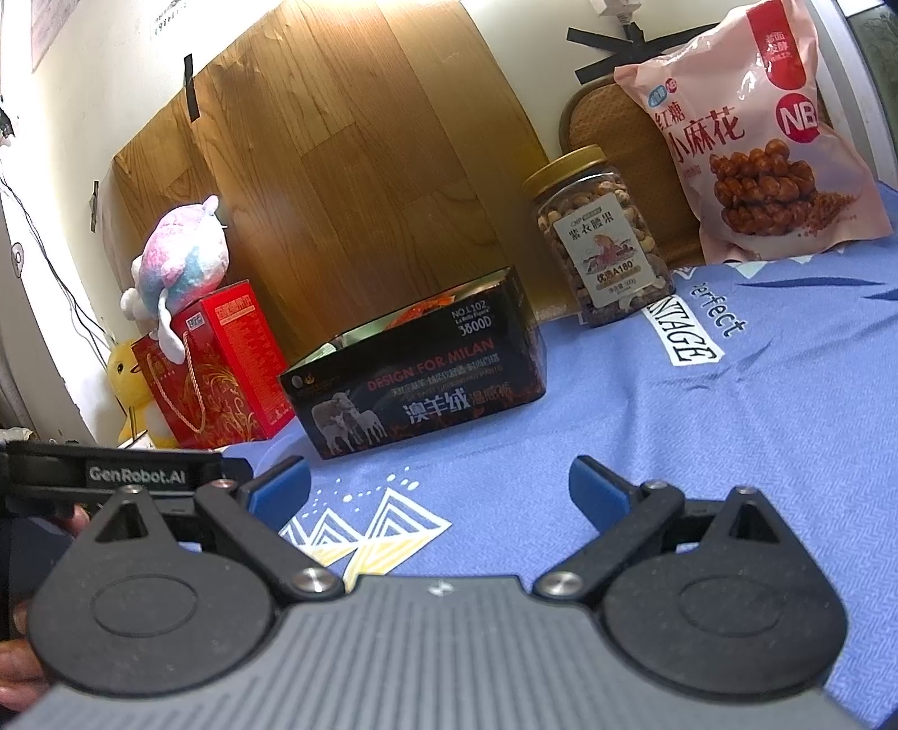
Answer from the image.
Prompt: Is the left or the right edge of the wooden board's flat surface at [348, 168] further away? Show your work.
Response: Normal (right, down, forward): [-0.23, 0.43, -0.87]
Result: left

